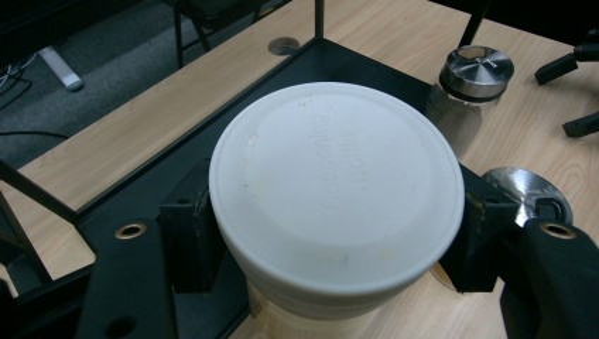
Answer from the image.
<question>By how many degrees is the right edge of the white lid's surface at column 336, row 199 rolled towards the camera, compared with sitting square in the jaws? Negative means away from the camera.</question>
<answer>-2</answer>
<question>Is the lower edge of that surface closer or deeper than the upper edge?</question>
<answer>closer</answer>
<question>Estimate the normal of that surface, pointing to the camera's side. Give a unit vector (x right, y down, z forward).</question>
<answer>x=0.03, y=-0.55, z=-0.83</answer>
